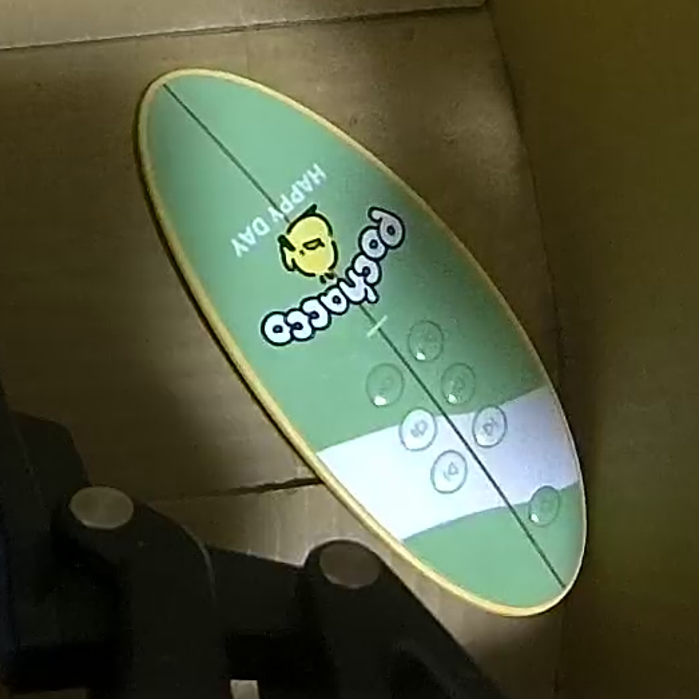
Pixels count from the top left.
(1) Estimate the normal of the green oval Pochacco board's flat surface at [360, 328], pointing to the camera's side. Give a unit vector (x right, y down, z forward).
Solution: [0.33, -0.14, -0.93]
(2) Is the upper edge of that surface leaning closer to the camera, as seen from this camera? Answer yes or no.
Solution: no
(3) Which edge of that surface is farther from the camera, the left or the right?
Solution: the right edge
